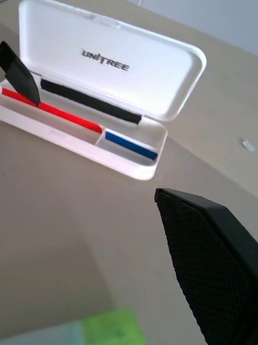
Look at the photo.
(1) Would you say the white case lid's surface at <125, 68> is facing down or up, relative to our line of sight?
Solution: down
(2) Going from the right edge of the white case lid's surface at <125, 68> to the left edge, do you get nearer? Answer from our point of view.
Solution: nope
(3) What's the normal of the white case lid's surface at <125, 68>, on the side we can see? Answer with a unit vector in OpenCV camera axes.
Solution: [-0.27, 0.68, -0.68]
